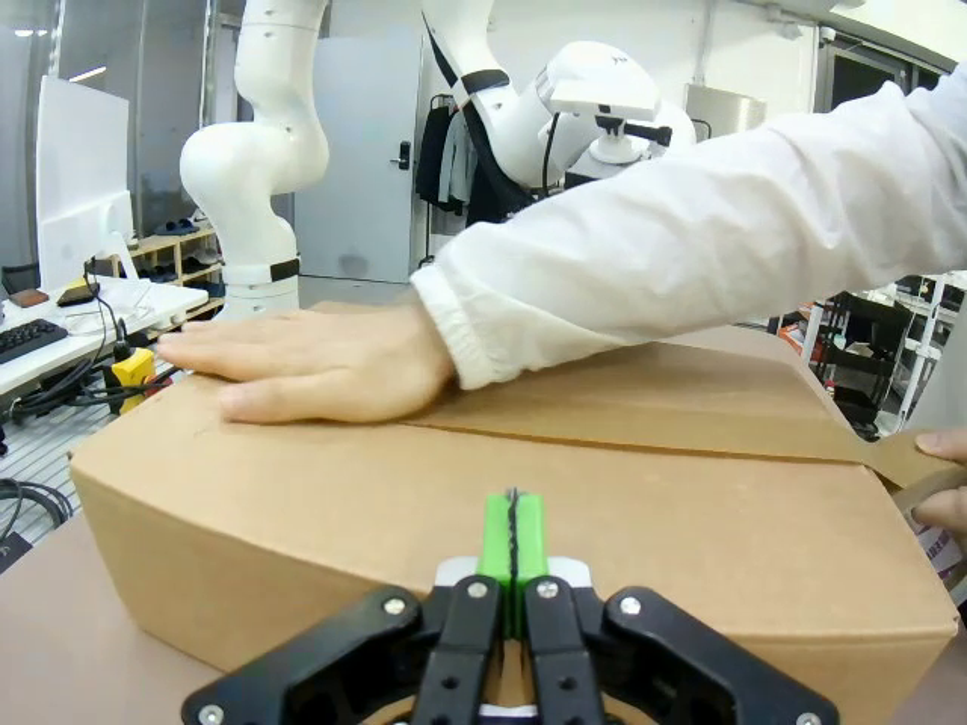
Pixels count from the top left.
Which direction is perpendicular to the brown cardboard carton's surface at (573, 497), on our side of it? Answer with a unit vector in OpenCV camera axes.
(0.06, -0.92, -0.38)
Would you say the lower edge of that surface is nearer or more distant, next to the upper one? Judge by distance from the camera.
nearer
